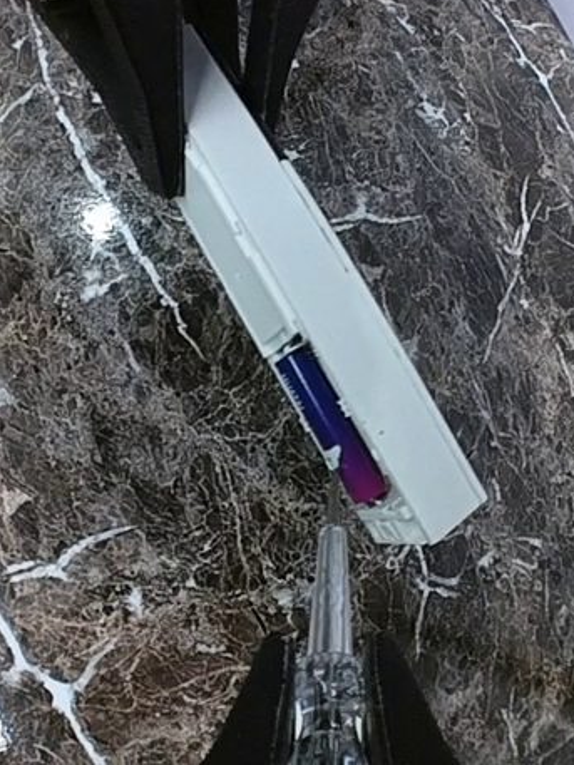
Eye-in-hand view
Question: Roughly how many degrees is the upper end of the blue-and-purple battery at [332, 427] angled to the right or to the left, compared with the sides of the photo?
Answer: to the left by 30°

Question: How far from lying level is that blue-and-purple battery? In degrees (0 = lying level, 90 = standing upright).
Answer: 6°

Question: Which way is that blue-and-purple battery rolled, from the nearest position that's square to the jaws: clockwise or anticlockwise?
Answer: anticlockwise

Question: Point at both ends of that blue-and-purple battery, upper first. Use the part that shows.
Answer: [287, 351] and [376, 502]

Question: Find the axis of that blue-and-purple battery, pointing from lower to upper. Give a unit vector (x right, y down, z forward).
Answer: (-0.50, -0.86, 0.09)

